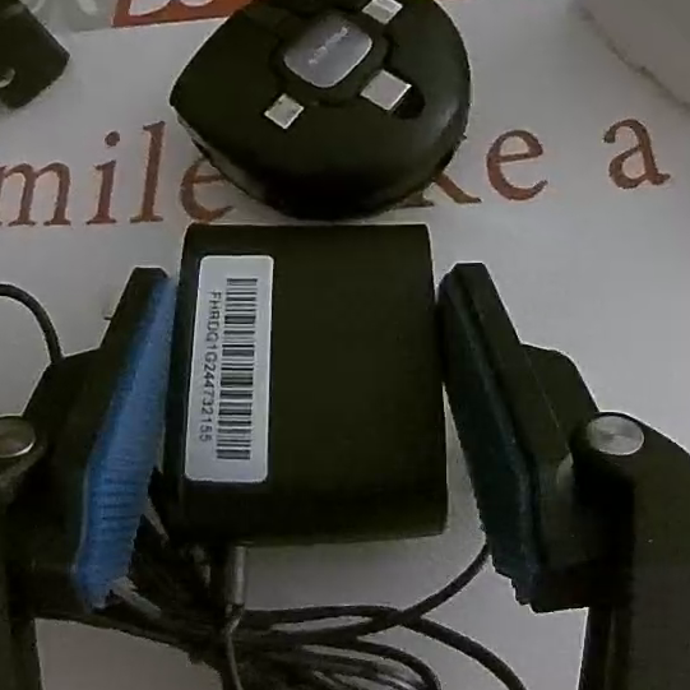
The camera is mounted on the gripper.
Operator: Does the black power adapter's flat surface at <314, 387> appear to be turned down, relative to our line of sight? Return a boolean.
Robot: False
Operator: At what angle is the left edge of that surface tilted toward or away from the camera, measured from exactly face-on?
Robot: 1 degree toward the camera
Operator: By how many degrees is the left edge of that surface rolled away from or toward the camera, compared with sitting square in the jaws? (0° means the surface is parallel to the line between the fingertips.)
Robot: 0 degrees
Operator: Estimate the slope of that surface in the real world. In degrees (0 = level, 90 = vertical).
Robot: 12 degrees
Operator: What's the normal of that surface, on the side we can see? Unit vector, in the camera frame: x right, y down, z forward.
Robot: (0.05, -0.39, -0.92)
